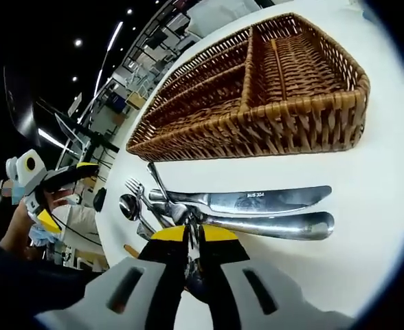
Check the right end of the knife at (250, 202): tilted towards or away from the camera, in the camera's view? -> towards the camera
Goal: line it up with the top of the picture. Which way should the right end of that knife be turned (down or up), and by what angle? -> turn it 1° down
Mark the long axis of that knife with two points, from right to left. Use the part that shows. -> (331, 195) and (167, 198)
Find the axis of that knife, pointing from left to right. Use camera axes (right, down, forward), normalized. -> (0.75, -0.13, -0.65)
